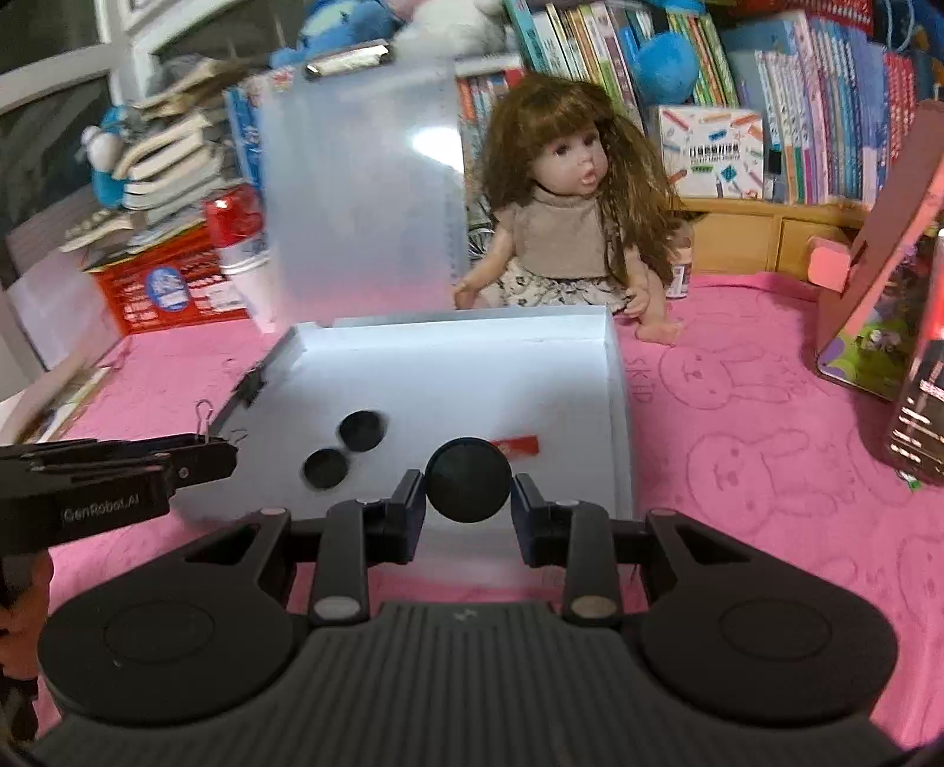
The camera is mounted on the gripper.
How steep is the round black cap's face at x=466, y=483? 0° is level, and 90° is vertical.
40°

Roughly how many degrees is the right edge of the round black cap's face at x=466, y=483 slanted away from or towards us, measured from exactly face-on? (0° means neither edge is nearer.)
6° towards us

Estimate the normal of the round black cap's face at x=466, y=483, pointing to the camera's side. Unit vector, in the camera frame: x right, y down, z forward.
x=-0.09, y=-0.18, z=-0.98

